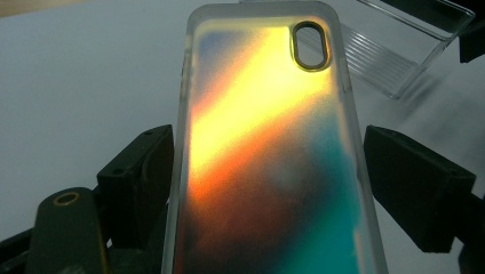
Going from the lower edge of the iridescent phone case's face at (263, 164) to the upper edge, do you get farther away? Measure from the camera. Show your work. Normal (right, down, forward): x=-0.05, y=-0.37, z=-0.93
Result: Yep
